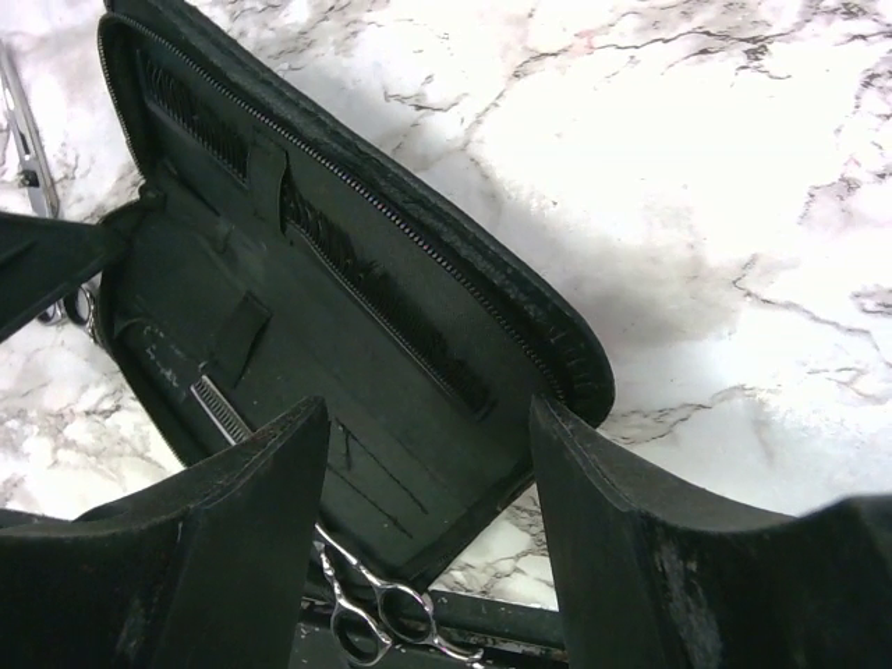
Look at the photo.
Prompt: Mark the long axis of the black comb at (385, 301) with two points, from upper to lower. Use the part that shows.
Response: (274, 184) and (488, 411)

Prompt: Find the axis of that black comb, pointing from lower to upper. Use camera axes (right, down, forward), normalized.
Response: (-0.69, -0.73, 0.02)

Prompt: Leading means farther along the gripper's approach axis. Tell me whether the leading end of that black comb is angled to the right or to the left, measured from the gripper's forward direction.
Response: Left

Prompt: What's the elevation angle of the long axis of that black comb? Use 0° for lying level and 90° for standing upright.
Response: 8°

